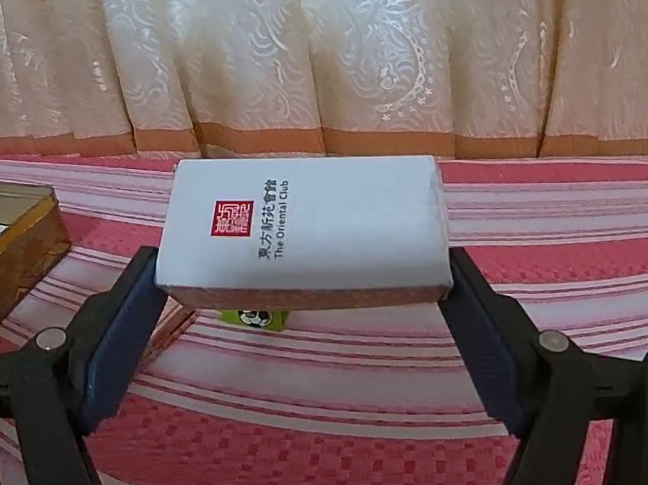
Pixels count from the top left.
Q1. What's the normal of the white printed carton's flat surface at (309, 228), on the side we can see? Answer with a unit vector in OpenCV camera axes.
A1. x=-0.06, y=-0.41, z=-0.91

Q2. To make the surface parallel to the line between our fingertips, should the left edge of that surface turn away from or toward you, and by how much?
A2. turn it toward me by 7 degrees

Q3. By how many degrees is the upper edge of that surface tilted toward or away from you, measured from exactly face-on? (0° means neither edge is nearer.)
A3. away by 26 degrees

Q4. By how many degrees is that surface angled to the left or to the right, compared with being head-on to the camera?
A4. left by 6 degrees

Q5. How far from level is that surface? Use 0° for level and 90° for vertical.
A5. 33 degrees

